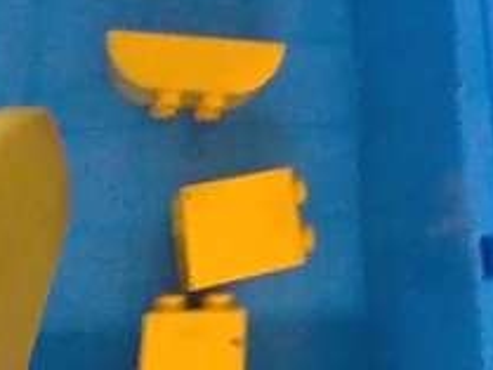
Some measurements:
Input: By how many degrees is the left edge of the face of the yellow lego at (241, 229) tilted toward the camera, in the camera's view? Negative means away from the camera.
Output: 7
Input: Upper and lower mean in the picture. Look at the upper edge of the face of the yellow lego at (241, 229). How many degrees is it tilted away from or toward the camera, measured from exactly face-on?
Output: Away by 5°.
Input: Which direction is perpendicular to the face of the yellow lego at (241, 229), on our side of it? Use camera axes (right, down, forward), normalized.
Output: (0.13, -0.12, -0.98)
